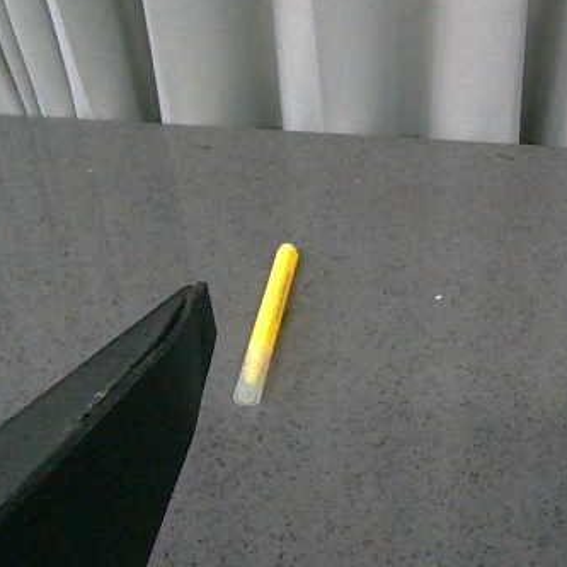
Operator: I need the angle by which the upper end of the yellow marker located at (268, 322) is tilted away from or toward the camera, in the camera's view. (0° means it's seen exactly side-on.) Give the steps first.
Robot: Ends: upper (290, 244); lower (244, 405)
Axis, lower to upper (right, down, forward): (0.18, -0.69, 0.70)
Result: 42 deg away
